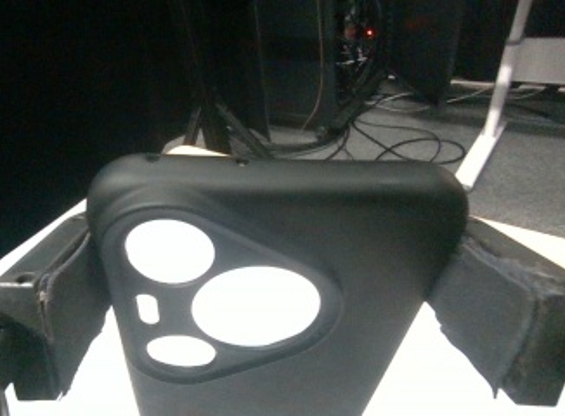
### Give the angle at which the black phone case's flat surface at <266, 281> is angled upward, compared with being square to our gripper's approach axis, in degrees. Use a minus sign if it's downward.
-12

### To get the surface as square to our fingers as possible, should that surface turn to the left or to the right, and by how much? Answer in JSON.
{"turn": "left", "degrees": 1}

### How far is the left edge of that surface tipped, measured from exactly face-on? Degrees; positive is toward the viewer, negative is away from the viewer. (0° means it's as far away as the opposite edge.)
8

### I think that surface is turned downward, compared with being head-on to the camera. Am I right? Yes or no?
yes

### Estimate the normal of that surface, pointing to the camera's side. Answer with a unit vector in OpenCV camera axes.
[0.14, 0.49, -0.86]

